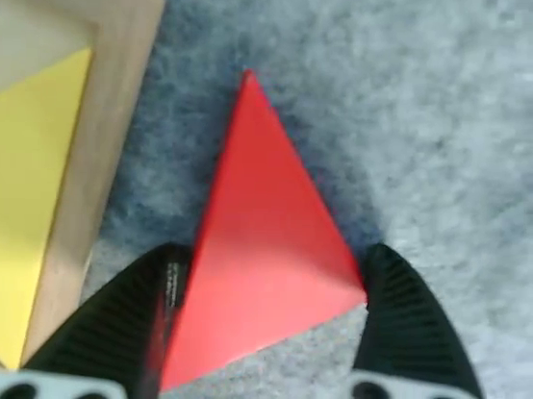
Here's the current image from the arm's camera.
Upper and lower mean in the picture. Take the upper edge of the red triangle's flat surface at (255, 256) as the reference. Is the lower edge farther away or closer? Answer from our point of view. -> farther away
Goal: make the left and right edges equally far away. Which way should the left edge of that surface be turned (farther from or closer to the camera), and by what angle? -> turn it farther from the camera by 4°
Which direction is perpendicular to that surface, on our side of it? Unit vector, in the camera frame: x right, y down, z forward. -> (0.08, 0.49, -0.87)
